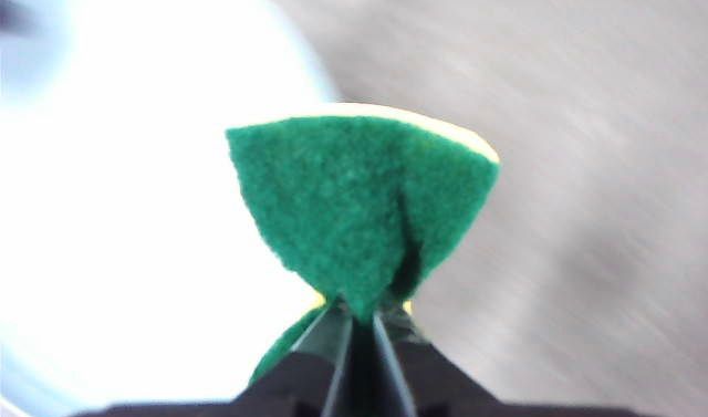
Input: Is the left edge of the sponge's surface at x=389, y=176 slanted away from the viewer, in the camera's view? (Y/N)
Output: N
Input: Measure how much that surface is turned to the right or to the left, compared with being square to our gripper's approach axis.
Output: 5 deg right.
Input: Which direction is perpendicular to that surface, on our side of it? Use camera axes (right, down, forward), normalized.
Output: (0.07, 0.05, -1.00)
